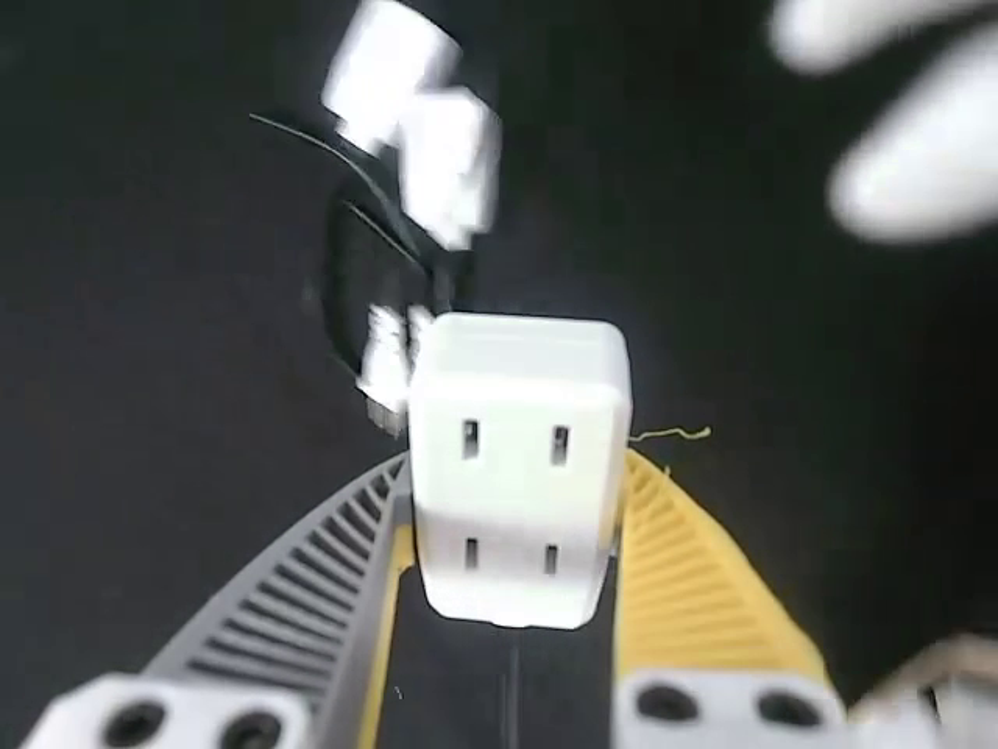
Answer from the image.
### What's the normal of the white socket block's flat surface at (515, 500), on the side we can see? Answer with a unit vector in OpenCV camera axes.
(-0.10, 0.52, -0.85)

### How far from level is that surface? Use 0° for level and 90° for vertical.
26°.

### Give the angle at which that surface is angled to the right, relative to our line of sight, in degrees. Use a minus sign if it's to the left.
-6

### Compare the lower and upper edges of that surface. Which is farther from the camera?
The lower edge.

